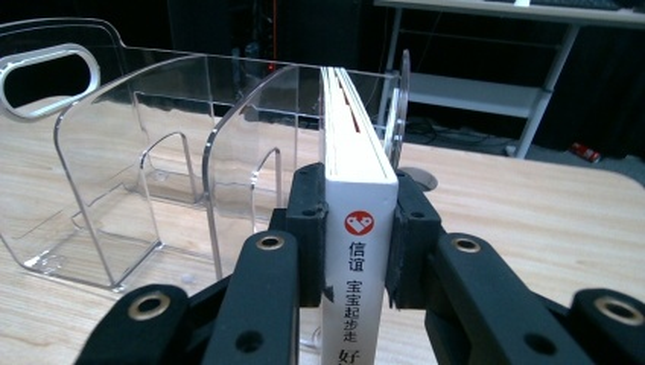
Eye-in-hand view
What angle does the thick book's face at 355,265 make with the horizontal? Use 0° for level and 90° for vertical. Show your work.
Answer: Normal (right, down, forward): x=0.03, y=0.37, z=-0.93
Up: x=0.05, y=-0.83, z=-0.55
Result: 78°
